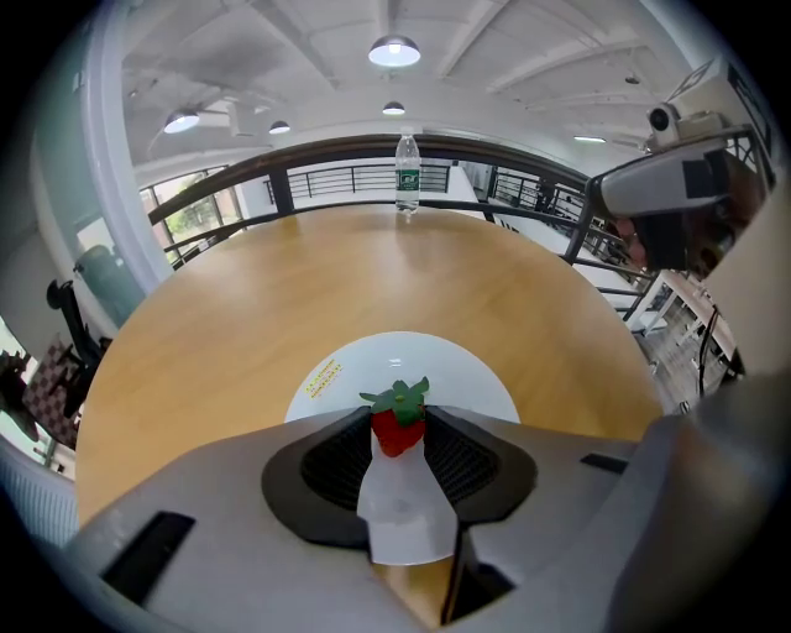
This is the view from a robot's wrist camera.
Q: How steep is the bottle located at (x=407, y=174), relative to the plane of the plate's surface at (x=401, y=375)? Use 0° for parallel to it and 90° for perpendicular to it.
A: 85°
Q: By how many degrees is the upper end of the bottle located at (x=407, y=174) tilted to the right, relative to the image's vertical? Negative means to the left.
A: 1
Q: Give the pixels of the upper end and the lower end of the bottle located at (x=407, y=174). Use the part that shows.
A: (x=408, y=134) and (x=407, y=211)
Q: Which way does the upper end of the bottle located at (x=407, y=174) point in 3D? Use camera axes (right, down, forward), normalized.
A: x=-0.01, y=-0.77, z=-0.64
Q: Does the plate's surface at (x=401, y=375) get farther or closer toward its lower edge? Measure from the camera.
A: Closer
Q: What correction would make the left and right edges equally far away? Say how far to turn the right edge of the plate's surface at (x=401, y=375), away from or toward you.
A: 0°
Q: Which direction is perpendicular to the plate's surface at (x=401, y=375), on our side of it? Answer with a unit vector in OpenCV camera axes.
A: x=-0.02, y=-0.71, z=-0.70
